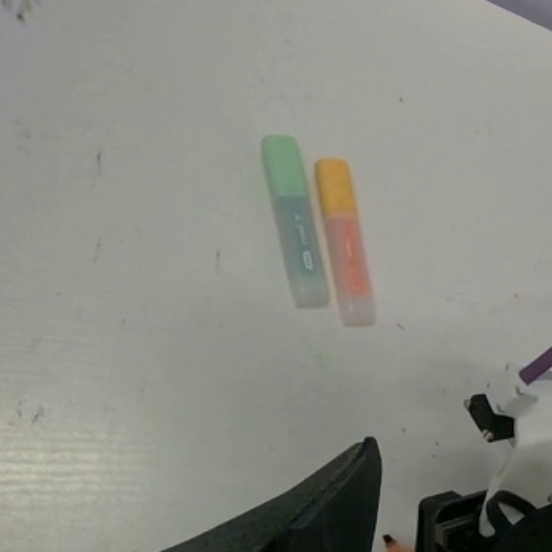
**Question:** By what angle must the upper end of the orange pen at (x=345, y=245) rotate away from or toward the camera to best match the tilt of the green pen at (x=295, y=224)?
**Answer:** Turn it 1° away from the camera.

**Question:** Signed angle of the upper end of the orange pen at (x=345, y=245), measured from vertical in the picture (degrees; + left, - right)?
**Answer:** 11

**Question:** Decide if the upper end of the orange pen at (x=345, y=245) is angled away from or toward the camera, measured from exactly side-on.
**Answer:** Away.

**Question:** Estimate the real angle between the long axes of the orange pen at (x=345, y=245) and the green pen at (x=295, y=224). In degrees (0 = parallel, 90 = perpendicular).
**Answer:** 2°.

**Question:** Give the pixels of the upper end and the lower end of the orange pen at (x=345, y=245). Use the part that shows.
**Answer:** (x=329, y=158) and (x=361, y=327)

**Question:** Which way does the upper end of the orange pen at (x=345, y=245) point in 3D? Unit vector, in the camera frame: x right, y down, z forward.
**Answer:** x=-0.14, y=-0.95, z=0.29

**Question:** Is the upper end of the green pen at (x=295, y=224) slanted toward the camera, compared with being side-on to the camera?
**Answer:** No.

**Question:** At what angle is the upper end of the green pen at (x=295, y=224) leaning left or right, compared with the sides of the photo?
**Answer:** 12° left.

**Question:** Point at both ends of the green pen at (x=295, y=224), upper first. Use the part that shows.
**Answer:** (x=275, y=135) and (x=313, y=308)

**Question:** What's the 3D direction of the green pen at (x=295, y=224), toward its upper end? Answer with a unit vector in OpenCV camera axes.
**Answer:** x=-0.17, y=-0.94, z=0.31

